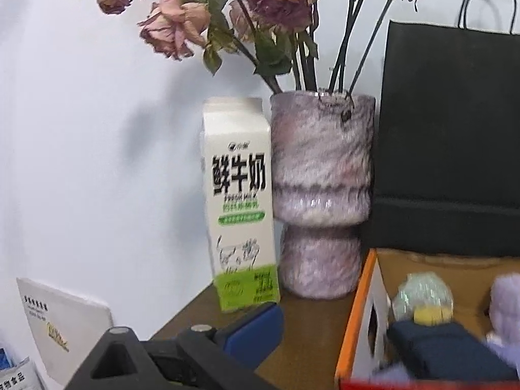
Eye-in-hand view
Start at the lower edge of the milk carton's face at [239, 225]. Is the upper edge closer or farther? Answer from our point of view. closer
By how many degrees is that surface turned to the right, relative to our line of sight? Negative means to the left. 10
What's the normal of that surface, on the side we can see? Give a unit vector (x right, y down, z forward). x=0.22, y=0.17, z=-0.96
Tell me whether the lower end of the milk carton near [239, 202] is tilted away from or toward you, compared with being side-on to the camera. away
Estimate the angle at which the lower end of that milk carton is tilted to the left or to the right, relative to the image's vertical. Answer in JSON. {"direction": "right", "degrees": 4}
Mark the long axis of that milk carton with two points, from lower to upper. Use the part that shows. [251, 307] and [236, 97]
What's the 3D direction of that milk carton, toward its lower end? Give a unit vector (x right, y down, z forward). x=0.06, y=0.99, z=0.16
